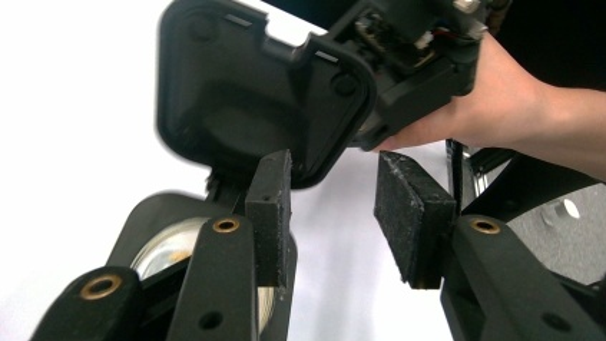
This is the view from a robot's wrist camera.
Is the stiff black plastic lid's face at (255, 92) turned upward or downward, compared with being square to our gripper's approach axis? downward
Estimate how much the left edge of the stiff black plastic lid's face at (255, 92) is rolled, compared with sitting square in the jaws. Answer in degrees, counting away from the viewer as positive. 6
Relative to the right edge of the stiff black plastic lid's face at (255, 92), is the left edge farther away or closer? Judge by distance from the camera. farther away
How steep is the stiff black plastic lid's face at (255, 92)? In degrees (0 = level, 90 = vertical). 79°
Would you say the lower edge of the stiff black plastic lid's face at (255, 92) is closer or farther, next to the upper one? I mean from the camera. farther
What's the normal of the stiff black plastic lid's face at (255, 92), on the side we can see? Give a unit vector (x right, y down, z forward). (-0.11, 0.70, -0.70)
